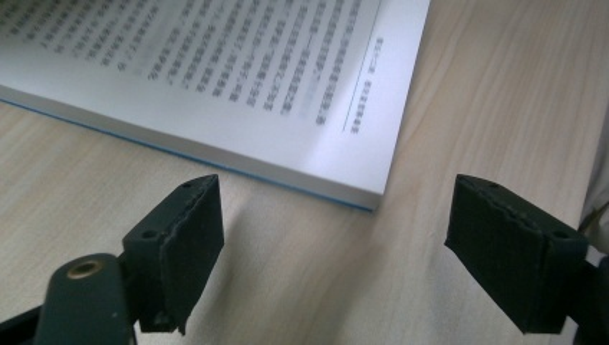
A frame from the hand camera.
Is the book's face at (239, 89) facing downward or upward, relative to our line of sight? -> up
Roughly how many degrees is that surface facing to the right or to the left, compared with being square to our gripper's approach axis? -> right by 5 deg
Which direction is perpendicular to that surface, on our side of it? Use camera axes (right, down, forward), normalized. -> (0.07, -0.37, -0.93)
